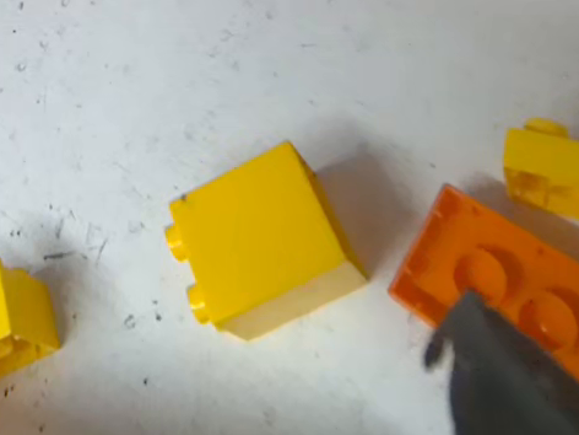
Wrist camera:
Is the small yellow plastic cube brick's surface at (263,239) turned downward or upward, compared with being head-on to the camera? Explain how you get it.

Normal (right, down, forward): x=-0.23, y=-0.20, z=-0.95
Result: upward

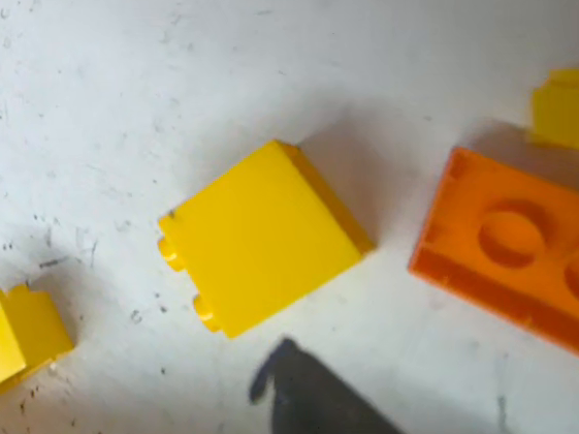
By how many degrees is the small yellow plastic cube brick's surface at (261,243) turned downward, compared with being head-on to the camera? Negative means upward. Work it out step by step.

Normal (right, down, forward): x=-0.17, y=0.04, z=-0.98
Result: 4

